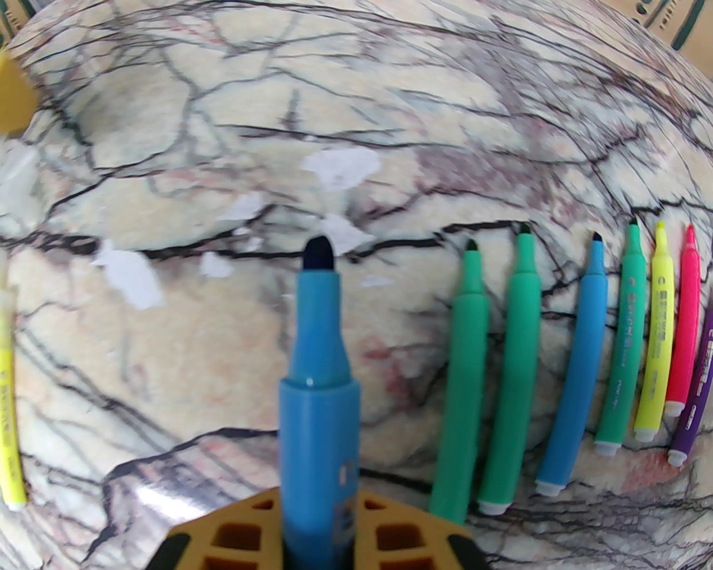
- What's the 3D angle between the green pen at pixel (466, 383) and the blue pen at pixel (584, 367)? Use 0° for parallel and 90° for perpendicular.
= 12°
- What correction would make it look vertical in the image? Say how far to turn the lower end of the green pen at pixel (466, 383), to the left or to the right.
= turn it right by 6°
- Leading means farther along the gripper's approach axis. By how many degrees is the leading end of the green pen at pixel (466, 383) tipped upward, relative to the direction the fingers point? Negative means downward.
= 46
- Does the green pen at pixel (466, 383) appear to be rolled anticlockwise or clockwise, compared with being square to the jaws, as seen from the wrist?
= clockwise
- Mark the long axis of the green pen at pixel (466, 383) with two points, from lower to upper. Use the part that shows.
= (444, 522) and (473, 240)
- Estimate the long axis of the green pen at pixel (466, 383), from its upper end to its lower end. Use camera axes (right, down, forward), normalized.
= x=-0.12, y=0.95, z=-0.30
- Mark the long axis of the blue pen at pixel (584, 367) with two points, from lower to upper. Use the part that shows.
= (546, 495) and (598, 233)
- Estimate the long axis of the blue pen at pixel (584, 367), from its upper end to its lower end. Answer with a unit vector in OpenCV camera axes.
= x=-0.32, y=0.91, z=-0.27
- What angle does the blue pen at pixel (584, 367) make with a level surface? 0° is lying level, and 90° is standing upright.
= 0°
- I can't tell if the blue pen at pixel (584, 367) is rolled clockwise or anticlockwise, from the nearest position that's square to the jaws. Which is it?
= clockwise
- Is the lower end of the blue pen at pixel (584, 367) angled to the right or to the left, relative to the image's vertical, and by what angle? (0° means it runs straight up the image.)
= left by 11°
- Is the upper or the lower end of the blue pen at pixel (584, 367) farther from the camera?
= upper
